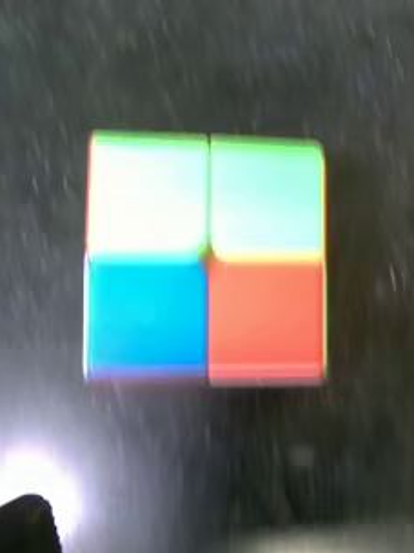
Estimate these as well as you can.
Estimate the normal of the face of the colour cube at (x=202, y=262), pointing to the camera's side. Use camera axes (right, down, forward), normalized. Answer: x=-0.05, y=-0.18, z=-0.98
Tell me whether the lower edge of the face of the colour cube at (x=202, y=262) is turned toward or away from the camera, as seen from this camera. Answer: Toward.
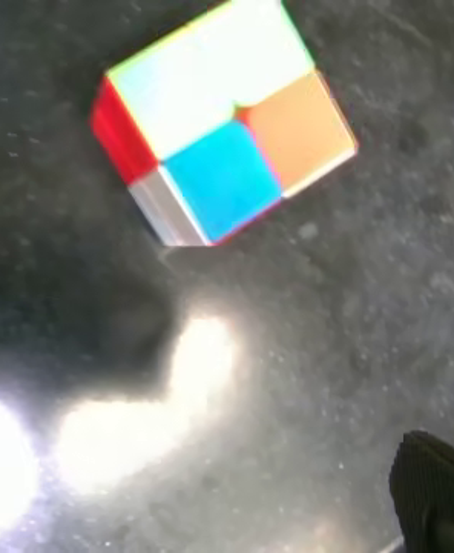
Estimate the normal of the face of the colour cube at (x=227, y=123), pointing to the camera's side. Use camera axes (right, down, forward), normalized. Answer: x=0.32, y=0.09, z=-0.94
